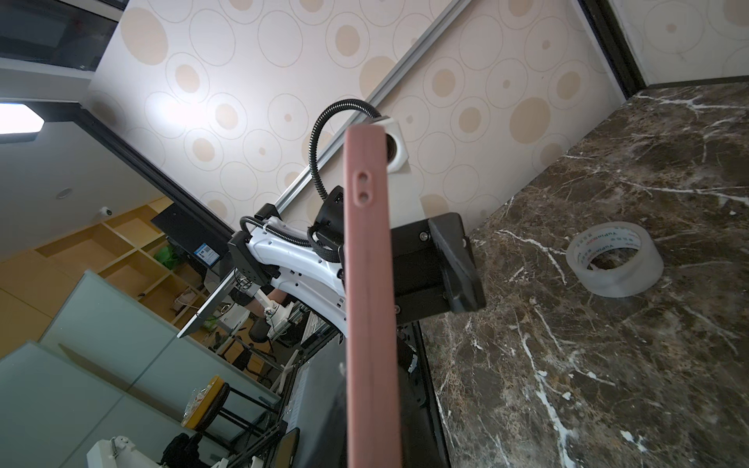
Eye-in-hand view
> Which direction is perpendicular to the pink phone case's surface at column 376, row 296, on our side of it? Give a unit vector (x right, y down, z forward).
[0.03, -0.22, -0.97]
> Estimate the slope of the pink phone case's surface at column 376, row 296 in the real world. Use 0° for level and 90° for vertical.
65 degrees
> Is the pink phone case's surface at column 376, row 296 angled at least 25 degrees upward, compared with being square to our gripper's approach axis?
yes
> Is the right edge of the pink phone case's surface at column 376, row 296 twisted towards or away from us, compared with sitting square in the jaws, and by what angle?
2 degrees away
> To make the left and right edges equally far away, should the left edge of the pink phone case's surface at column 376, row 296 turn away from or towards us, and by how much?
turn it 2 degrees away from us
